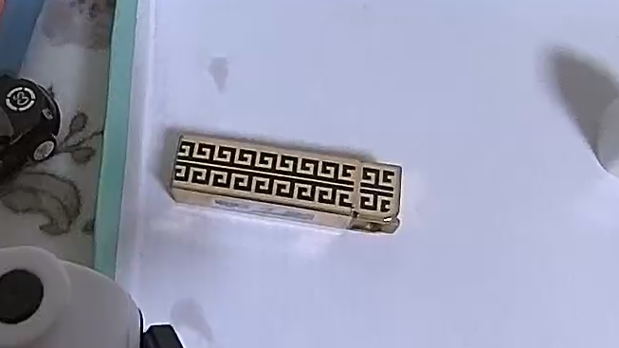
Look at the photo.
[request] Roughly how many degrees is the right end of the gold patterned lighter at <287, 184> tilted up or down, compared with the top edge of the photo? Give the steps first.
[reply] Ends: right <402, 208>; left <171, 162>
Result: down by 11°
